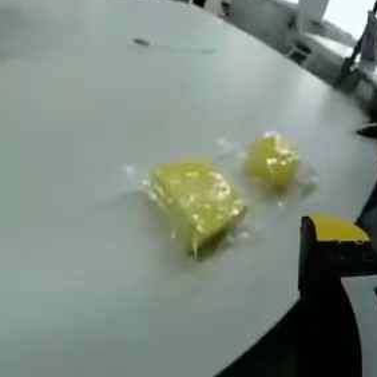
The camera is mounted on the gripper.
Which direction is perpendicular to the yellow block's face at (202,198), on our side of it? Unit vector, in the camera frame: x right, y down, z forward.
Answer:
[0.38, -0.59, -0.71]
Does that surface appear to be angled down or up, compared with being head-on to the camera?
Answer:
Up.
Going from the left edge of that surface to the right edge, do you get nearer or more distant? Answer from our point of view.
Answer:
More distant.
